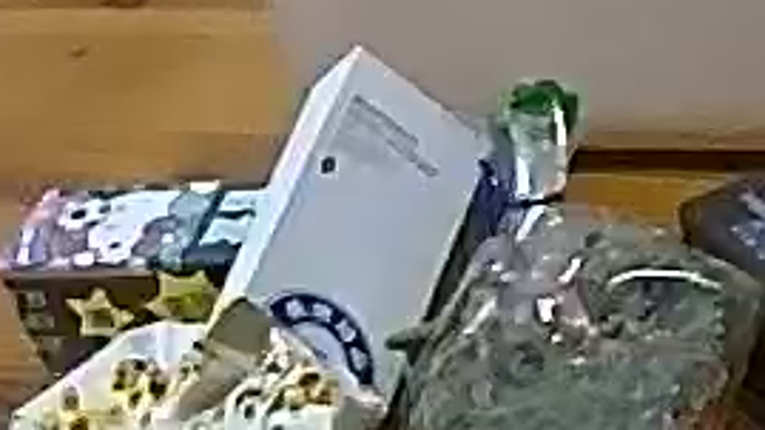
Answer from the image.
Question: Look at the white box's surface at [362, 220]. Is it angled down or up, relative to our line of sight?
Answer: Up

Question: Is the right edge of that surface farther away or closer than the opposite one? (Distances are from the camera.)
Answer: Farther away

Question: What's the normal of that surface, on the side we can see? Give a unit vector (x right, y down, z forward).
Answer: [0.55, -0.43, -0.71]

